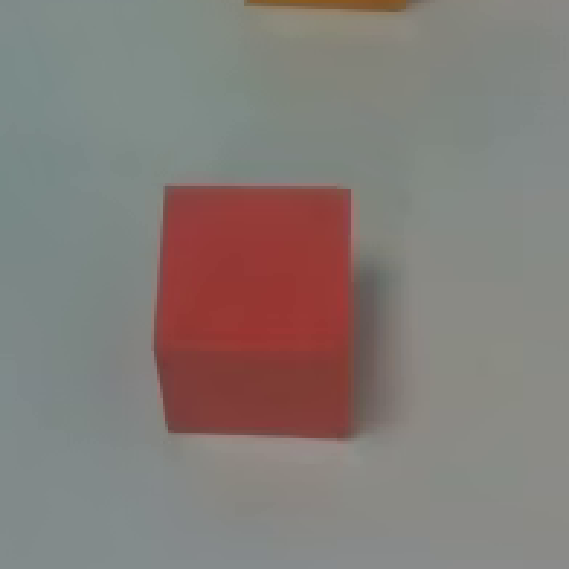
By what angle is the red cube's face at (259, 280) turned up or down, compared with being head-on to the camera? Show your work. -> Normal (right, down, forward): x=0.00, y=-0.52, z=-0.86
Result: Up by 31°
